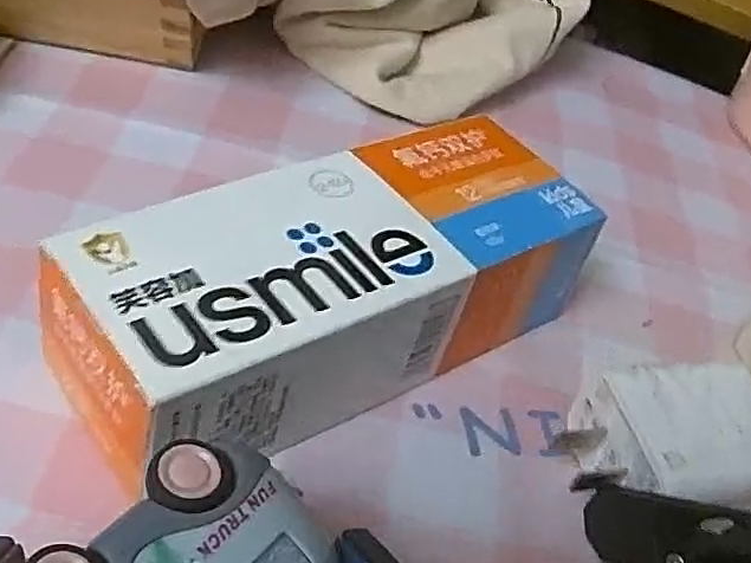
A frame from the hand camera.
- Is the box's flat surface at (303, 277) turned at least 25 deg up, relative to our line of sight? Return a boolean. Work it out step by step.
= Normal (right, down, forward): [0.25, -0.71, -0.66]
Result: True
